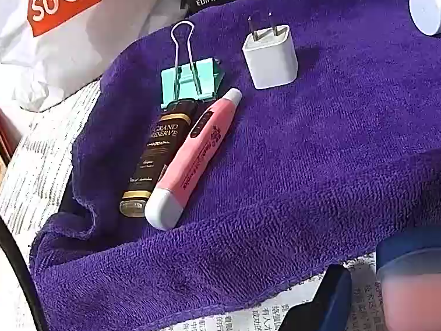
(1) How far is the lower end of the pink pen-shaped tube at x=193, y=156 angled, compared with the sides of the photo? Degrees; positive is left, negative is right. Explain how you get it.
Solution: Ends: lower x=155, y=227; upper x=237, y=89
Result: 31
